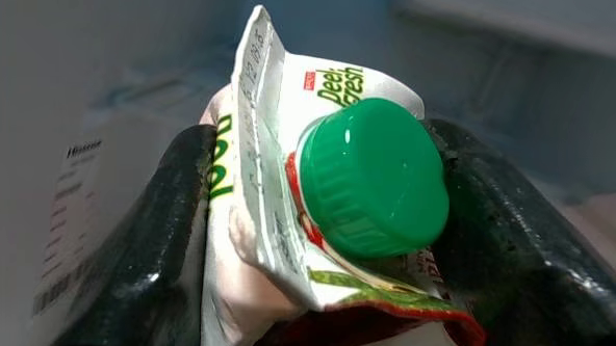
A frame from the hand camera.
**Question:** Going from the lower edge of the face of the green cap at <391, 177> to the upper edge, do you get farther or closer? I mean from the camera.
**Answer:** farther

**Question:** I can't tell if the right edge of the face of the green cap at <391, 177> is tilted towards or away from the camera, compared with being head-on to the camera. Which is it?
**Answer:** away

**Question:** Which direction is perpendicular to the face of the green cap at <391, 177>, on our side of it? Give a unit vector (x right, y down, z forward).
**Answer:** [0.48, -0.28, -0.83]

